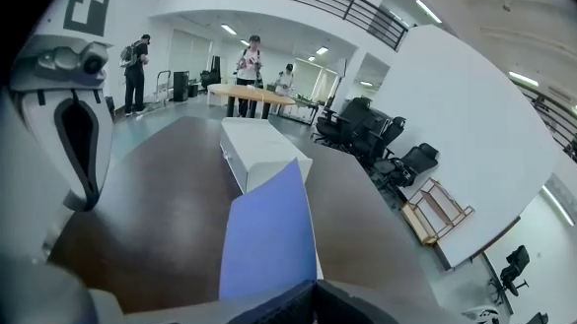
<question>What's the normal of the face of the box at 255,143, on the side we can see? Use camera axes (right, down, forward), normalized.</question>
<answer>x=0.21, y=-0.85, z=-0.49</answer>
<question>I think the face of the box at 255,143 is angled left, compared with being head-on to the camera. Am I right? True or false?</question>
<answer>false</answer>
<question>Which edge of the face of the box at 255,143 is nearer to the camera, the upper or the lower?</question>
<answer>lower</answer>
